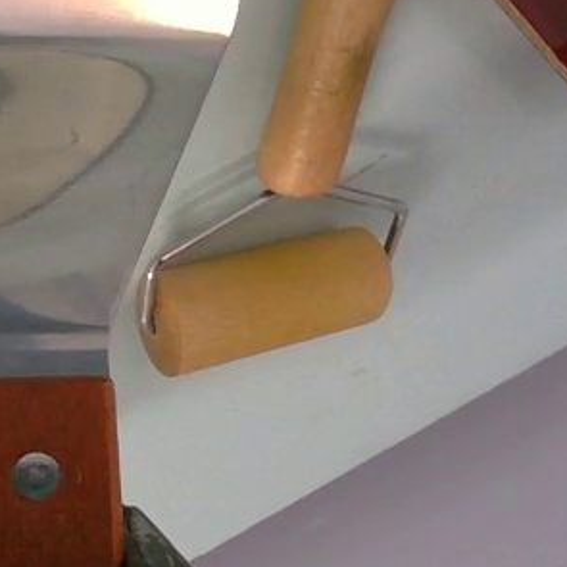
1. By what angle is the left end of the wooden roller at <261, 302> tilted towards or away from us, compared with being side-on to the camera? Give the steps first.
Ends: left <142, 338>; right <389, 263>
Axis, right to left (right, down, forward): (-0.82, 0.24, -0.53)
Result: 31° towards
